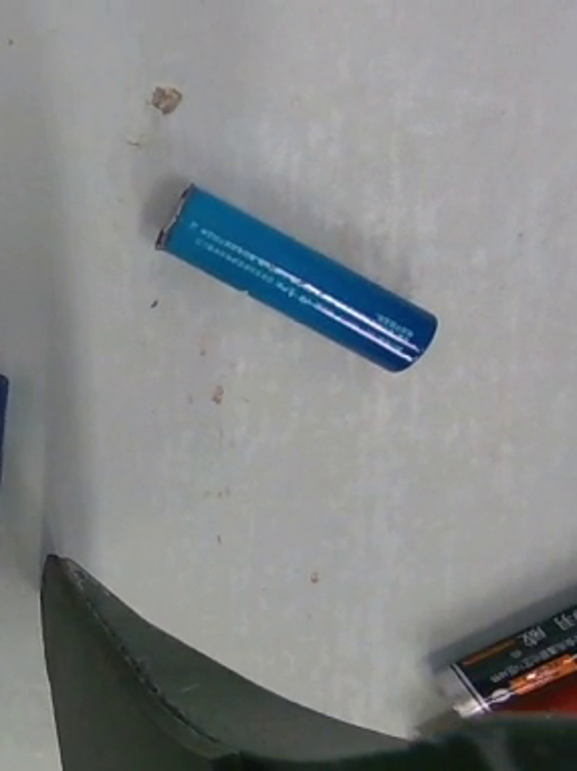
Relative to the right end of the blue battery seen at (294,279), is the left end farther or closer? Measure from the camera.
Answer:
Closer.
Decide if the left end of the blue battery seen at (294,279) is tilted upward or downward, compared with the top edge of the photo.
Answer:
Up.
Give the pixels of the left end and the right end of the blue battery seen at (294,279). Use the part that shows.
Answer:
(172,212) and (424,352)
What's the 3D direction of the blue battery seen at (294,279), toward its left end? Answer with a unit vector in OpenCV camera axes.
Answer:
x=-0.81, y=-0.49, z=-0.33
